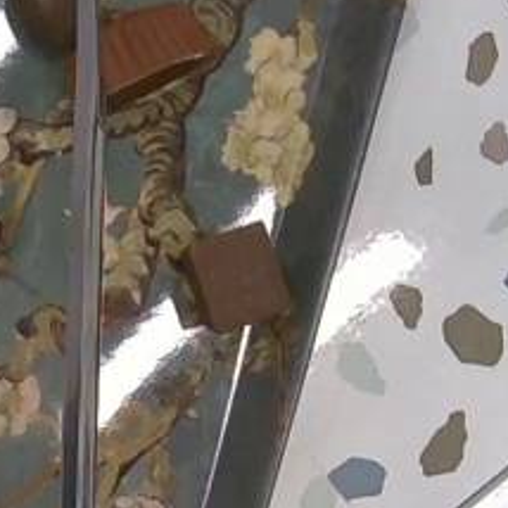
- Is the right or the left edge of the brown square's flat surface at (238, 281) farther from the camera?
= The right edge.
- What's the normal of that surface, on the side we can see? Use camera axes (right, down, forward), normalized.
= (0.26, -0.08, -0.96)
